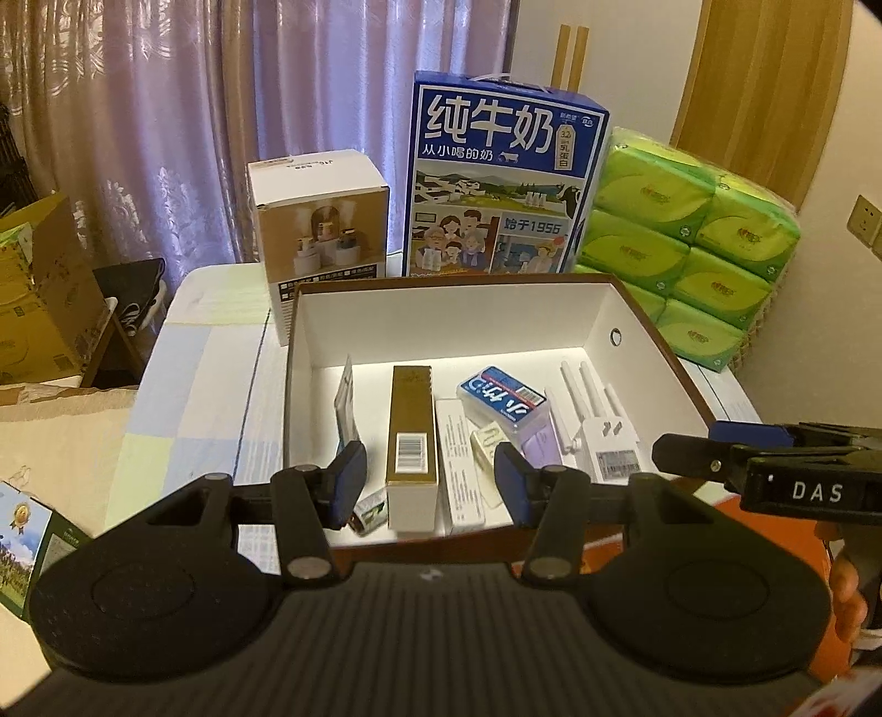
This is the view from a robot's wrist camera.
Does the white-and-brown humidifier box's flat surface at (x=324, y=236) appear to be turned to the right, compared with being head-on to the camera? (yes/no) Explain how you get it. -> Normal (right, down, forward): [0.43, 0.68, -0.59]
Result: yes
